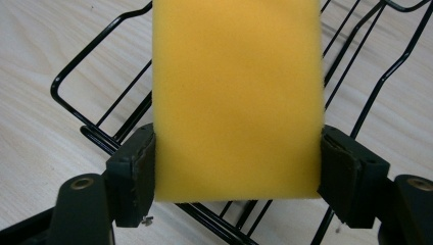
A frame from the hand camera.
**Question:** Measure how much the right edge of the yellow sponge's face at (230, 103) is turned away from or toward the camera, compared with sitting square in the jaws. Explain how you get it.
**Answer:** Normal (right, down, forward): (-0.01, 0.02, -1.00)
Line between the fingertips: (1.00, 0.01, 0.01)
Result: 1° toward the camera

